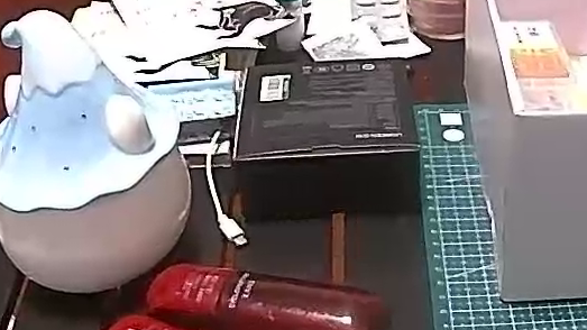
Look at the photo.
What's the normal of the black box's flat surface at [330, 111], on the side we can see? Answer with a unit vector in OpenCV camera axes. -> x=-0.10, y=-0.80, z=-0.59
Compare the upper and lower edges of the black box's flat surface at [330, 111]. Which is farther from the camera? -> Upper.
